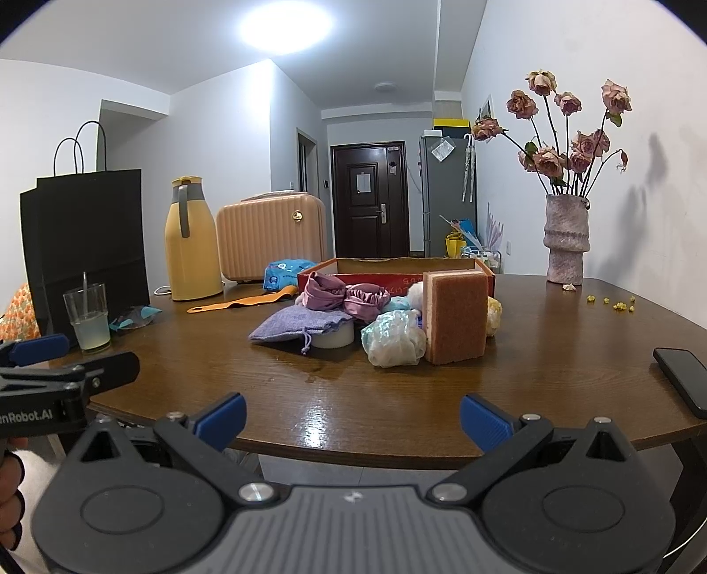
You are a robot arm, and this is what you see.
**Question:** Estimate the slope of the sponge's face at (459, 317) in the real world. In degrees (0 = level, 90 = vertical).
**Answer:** 90°

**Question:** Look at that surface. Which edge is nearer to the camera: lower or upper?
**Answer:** Upper

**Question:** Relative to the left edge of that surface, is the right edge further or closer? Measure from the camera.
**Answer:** Further

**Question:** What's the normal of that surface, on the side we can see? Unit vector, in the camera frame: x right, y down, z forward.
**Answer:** (0.20, 0.18, -0.96)

